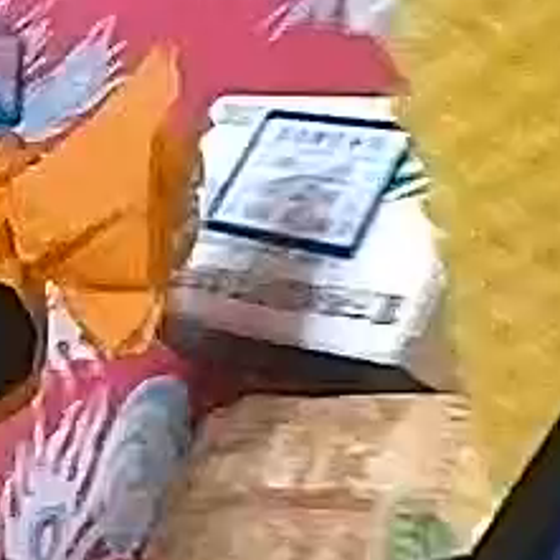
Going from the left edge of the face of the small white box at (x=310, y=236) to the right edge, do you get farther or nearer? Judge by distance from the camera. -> nearer
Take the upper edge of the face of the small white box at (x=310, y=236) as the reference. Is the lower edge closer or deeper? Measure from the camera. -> closer
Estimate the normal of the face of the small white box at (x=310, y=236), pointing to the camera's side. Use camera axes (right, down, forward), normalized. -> x=-0.67, y=-0.50, z=-0.56
